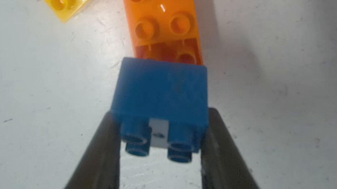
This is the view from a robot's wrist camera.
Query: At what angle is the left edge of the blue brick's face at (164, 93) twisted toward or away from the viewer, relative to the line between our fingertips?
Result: Away by 4 degrees
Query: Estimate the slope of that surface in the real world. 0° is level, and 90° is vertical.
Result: 47 degrees
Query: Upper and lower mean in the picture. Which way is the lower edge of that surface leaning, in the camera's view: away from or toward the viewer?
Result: Toward
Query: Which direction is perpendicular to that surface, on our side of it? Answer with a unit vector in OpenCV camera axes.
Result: x=0.04, y=-0.26, z=-0.97
